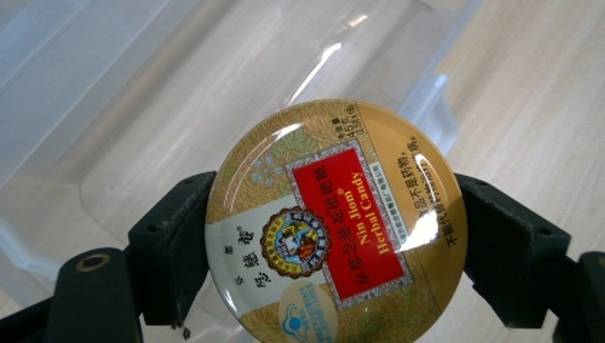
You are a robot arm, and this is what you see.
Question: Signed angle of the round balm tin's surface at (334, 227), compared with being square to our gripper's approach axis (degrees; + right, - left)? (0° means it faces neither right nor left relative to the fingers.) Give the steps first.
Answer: Normal (right, down, forward): (0.00, -0.09, -1.00)
Fingers: (0.00, -0.30, 0.95)
Result: 0

